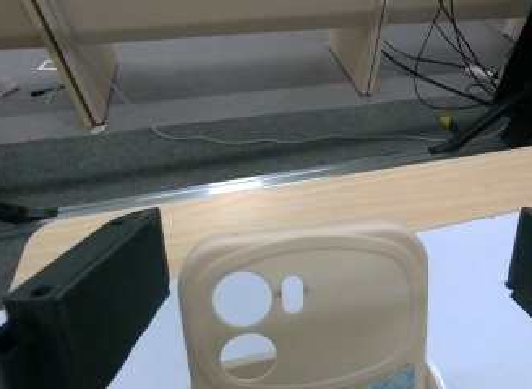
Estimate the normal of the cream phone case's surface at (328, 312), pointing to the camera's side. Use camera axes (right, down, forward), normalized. x=0.00, y=0.20, z=-0.98
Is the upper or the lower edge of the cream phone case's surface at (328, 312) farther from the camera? The lower edge
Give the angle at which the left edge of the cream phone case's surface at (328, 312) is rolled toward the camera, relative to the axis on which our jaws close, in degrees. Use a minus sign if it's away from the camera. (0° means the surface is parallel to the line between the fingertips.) 7
